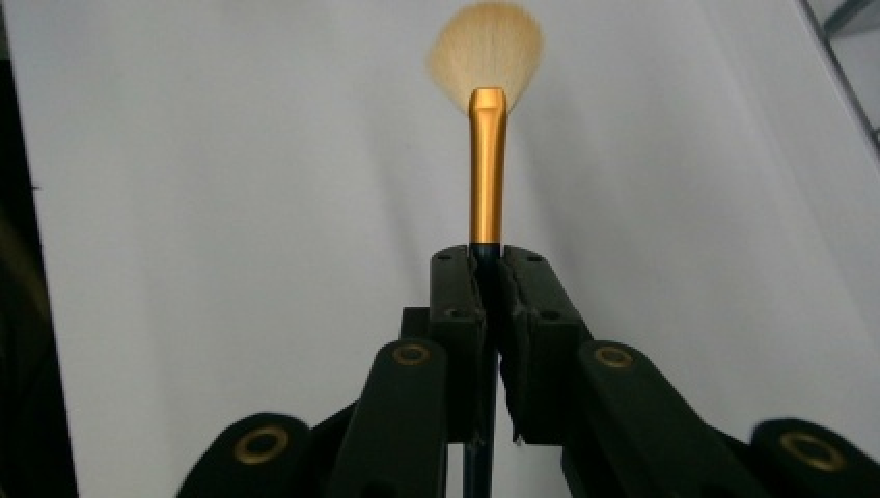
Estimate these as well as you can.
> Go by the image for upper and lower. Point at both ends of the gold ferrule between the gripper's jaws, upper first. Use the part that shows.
<489, 87> and <487, 241>
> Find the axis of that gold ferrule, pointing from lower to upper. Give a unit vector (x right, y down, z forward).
(-0.01, -0.98, -0.21)
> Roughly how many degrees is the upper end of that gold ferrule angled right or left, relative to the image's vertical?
Right by 1 degree
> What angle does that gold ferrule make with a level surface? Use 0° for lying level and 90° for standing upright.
23 degrees
